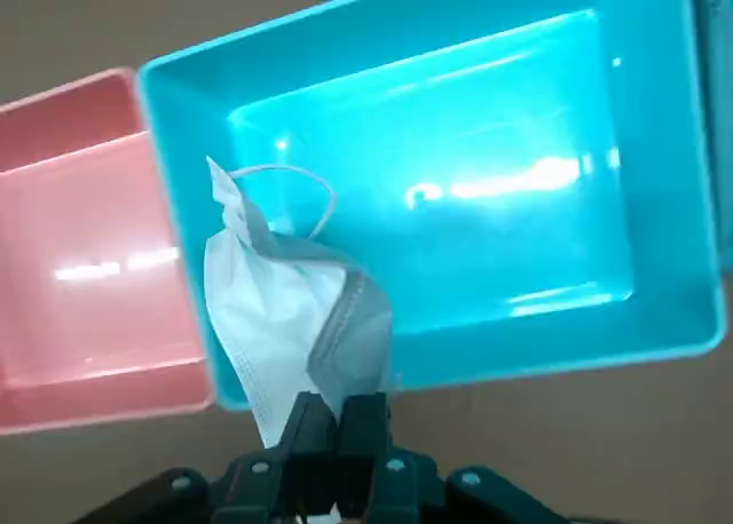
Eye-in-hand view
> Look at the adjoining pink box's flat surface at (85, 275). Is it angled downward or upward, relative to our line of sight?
Downward
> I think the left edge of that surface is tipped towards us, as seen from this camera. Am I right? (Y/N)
N
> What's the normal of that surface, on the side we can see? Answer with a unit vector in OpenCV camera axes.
x=-0.20, y=0.11, z=-0.97
